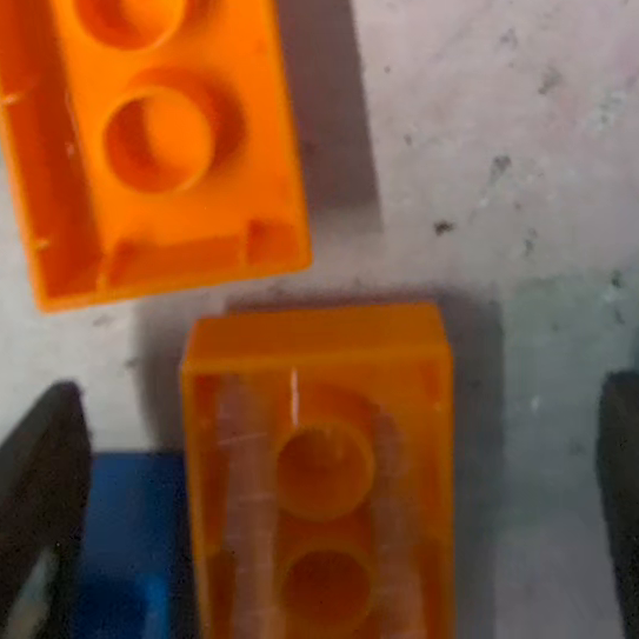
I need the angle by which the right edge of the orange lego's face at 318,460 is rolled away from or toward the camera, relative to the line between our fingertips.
3° away

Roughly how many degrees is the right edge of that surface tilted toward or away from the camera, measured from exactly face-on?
3° away

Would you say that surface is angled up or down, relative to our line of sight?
down

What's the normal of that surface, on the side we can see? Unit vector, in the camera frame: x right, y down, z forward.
(0.04, 0.54, -0.84)

